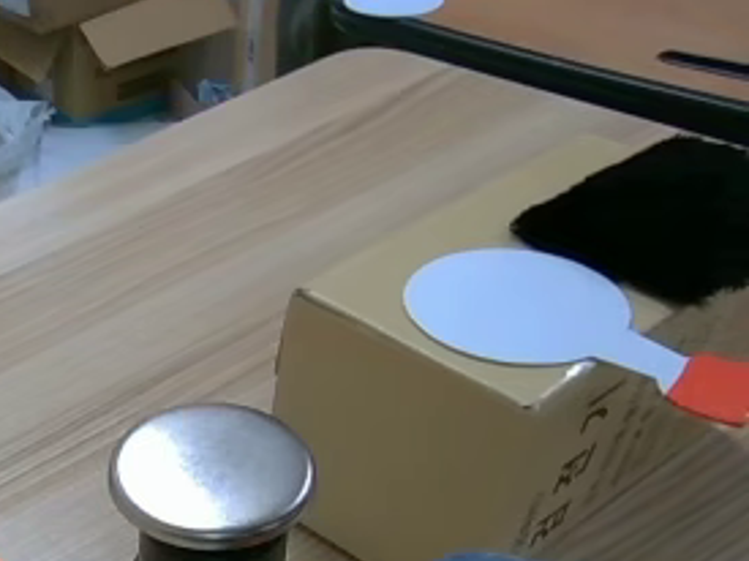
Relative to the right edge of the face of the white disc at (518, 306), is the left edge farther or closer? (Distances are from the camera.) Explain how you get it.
Normal (right, down, forward): [0.16, -0.81, -0.57]
Result: Closer
